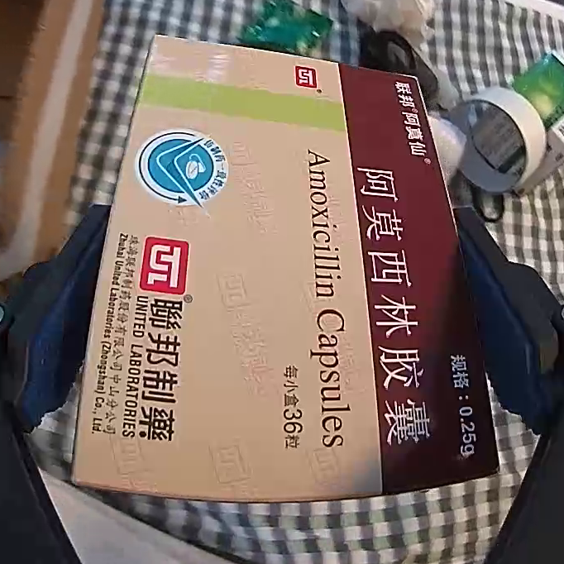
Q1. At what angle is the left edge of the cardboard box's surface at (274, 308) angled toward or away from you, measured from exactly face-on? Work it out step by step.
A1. Normal (right, down, forward): [0.21, -0.30, -0.93]
Result: Toward me by 12 degrees.

